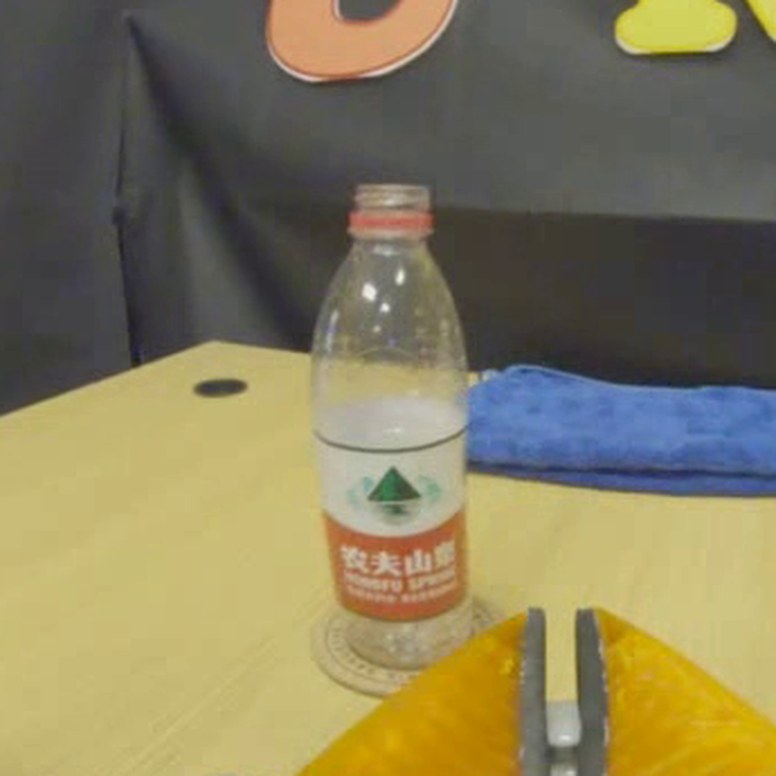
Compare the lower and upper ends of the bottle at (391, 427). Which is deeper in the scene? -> the lower end
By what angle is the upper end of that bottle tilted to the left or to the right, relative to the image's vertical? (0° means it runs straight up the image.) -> to the left by 2 deg
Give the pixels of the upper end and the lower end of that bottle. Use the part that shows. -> (392, 185) and (408, 669)
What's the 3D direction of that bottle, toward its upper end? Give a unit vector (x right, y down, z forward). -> (-0.01, -0.98, -0.21)
